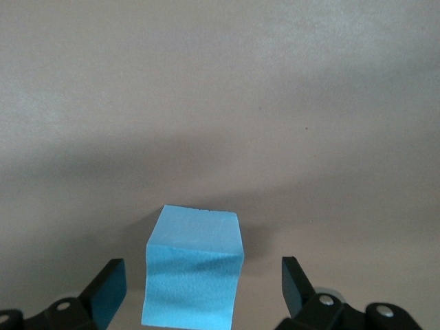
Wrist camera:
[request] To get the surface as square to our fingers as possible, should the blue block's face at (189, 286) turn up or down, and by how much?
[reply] turn it up by 5 degrees
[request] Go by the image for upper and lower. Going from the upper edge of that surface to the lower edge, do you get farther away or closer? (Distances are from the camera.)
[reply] farther away
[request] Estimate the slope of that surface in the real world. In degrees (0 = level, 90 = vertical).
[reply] 3 degrees
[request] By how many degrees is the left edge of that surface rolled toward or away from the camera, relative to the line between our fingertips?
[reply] 0 degrees
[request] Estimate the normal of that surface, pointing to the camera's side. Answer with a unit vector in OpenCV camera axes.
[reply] [0.00, 0.19, -0.98]
